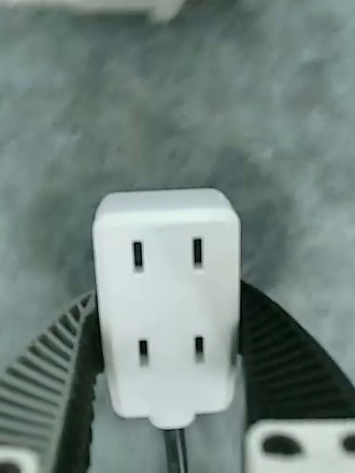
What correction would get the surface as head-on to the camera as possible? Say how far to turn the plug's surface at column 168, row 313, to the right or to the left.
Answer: Turn it left by 3 degrees
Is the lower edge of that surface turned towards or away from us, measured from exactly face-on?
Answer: Away
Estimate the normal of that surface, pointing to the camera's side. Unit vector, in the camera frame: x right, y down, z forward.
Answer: (0.06, 0.36, -0.93)
